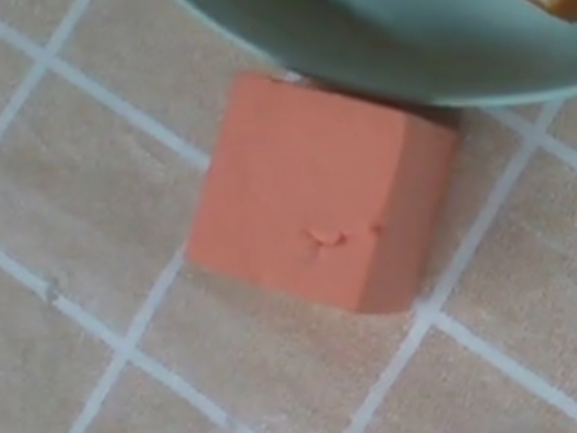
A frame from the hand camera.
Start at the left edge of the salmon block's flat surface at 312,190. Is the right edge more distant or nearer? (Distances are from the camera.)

nearer

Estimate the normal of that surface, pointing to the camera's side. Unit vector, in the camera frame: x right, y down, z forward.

(-0.34, -0.01, -0.94)

